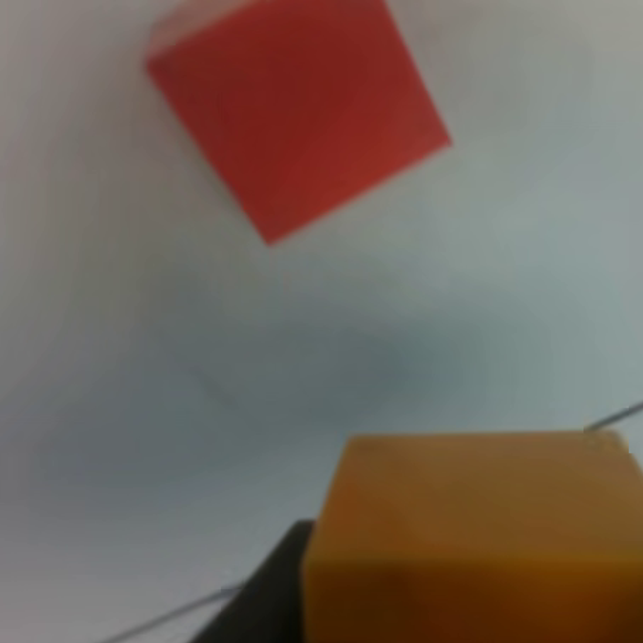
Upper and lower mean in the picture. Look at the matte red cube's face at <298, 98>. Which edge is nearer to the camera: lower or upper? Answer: The upper edge.
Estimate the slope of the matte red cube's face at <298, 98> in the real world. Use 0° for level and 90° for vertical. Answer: 3°.
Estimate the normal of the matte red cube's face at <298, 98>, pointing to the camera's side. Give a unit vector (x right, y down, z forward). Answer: [0.07, 0.48, -0.87]
